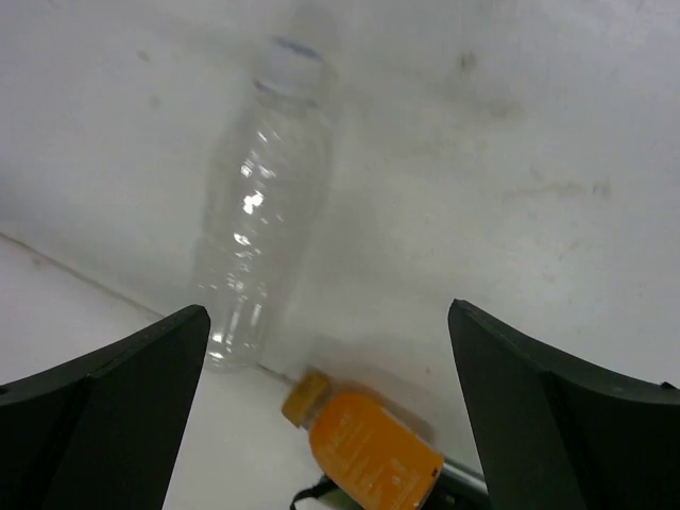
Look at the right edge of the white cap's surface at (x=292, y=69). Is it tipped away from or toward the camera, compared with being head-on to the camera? Toward
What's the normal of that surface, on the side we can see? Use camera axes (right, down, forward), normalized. x=-0.30, y=0.42, z=-0.86
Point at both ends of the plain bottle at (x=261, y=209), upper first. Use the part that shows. (x=299, y=43) and (x=226, y=368)
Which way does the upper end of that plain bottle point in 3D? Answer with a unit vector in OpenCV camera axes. x=0.29, y=-0.82, z=-0.50
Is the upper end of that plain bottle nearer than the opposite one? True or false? True
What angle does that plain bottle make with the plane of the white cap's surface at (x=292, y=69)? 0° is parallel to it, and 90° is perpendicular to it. 0 degrees
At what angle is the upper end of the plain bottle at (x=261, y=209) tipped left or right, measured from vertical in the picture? 13 degrees right
